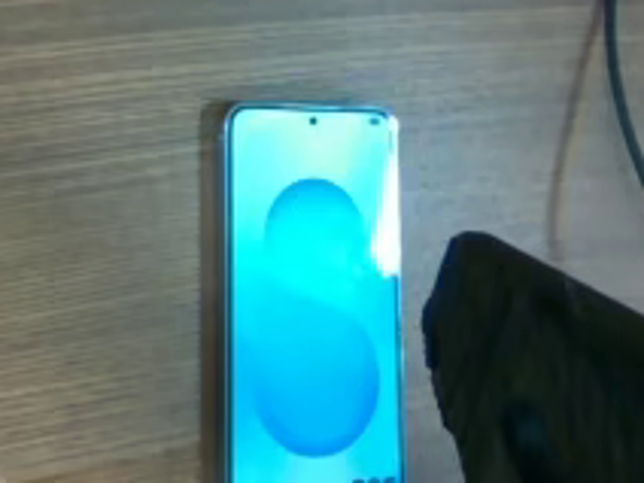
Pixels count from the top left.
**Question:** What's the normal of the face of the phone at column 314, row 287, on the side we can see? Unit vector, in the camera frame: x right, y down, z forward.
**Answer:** (0.54, 0.11, -0.83)

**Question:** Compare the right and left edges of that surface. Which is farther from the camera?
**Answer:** Right.

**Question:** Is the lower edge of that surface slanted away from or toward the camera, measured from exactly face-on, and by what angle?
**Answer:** 10 degrees away.

